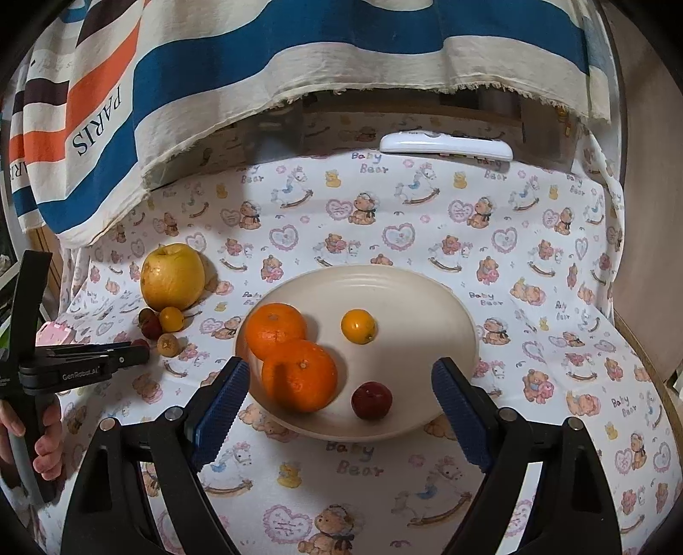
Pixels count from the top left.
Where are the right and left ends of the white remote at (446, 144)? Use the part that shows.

(513, 154) and (379, 141)

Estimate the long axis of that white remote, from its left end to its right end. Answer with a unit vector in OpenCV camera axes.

(0.96, 0.10, -0.28)

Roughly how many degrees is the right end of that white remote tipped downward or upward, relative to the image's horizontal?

Downward by 6 degrees

